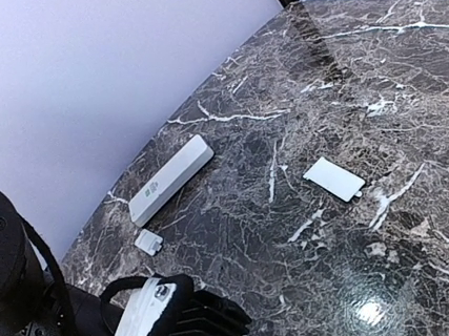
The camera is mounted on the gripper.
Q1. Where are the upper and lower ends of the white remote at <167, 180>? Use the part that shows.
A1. <206, 143> and <130, 219>

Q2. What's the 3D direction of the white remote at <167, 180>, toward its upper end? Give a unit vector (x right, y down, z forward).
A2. x=0.73, y=-0.68, z=-0.04

